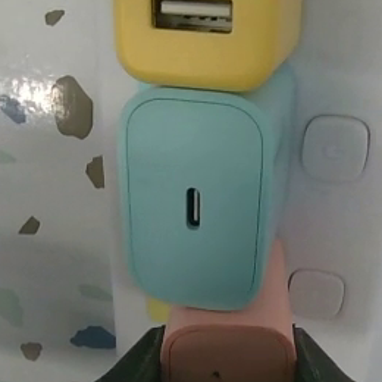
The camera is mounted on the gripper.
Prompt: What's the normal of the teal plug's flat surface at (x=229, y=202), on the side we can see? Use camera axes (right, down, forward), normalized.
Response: (-0.16, 0.40, -0.90)

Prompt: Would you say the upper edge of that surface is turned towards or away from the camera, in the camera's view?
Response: Towards.

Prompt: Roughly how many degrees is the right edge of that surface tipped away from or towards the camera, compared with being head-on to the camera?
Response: Towards by 6 deg.

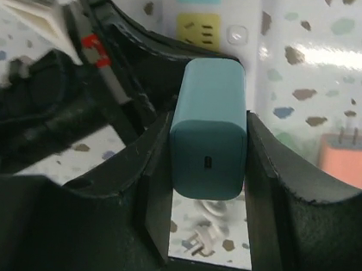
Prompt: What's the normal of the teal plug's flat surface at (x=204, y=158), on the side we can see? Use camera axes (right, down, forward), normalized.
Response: (-0.14, 0.57, -0.81)

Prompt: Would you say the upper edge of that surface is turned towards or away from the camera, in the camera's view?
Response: Towards.

